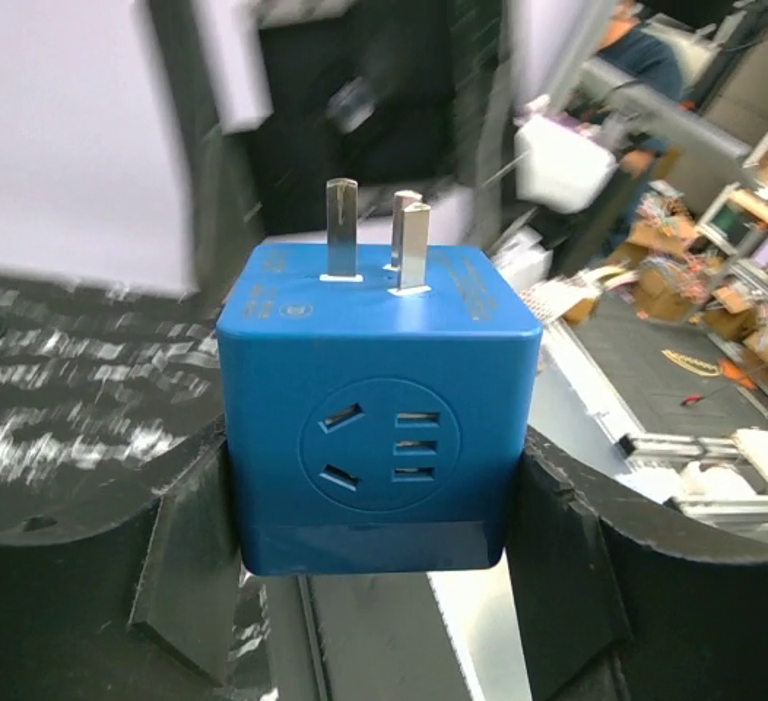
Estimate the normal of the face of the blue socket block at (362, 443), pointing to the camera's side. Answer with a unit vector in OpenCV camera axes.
x=0.07, y=0.41, z=-0.91

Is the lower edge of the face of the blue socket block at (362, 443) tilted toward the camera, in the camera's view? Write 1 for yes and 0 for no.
0

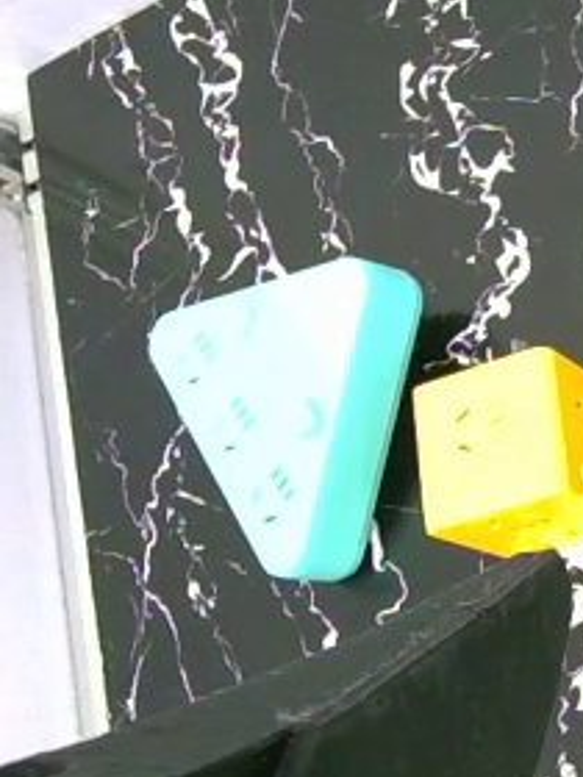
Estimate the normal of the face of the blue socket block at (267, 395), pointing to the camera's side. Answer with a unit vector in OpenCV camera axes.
x=-0.75, y=-0.18, z=-0.63

